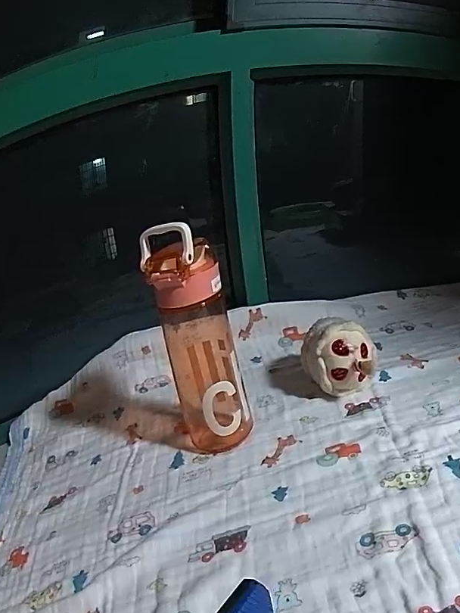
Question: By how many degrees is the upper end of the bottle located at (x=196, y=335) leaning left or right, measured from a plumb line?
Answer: 1 deg left

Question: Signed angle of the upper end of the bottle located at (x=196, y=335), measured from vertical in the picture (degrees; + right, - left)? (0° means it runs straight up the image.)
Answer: -13

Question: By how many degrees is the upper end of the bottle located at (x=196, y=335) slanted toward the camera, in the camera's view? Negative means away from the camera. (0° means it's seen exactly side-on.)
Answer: 19

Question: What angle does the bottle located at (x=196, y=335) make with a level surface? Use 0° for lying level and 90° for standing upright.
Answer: 89 deg

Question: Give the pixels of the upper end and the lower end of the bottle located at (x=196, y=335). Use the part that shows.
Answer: (x=174, y=220) and (x=229, y=448)

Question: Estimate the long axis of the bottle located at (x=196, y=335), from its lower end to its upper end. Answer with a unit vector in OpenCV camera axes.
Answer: [-0.21, -0.94, -0.28]

